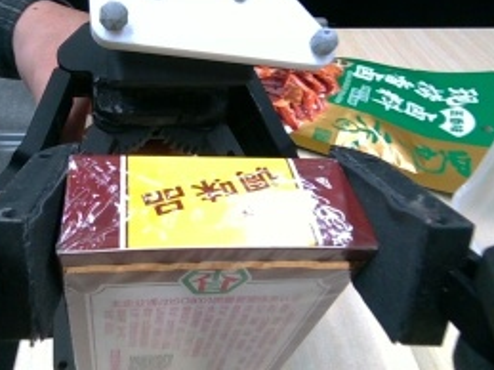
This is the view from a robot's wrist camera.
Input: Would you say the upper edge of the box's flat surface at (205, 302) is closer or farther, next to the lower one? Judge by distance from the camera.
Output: Closer
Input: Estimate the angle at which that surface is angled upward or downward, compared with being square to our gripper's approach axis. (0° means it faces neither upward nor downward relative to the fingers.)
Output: 23° downward
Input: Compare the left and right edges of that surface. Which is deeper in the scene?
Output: The right edge
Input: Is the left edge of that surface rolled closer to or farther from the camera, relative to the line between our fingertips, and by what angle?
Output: 5° closer to the camera
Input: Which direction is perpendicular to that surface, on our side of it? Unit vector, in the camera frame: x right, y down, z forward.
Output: x=0.23, y=0.73, z=-0.64
